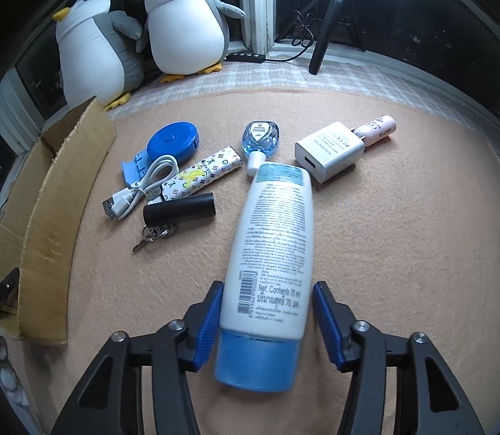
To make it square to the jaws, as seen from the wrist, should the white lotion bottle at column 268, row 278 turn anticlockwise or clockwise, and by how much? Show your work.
Ends: upper column 282, row 163; lower column 253, row 390
Axis, lower to upper (right, down, forward): [0.16, -0.88, 0.45]
Fingers: [0.09, -0.19, 0.98]
Result: turn it anticlockwise by 9 degrees
